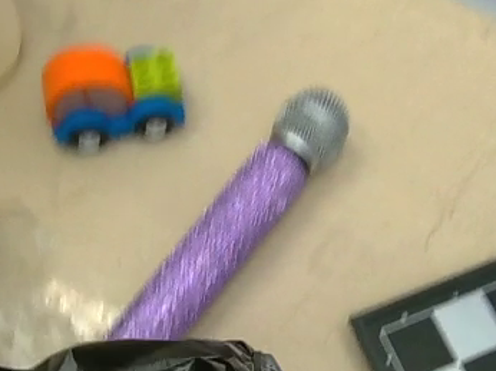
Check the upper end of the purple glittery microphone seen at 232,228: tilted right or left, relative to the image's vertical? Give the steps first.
Ends: upper 338,97; lower 129,355
Result: Right.
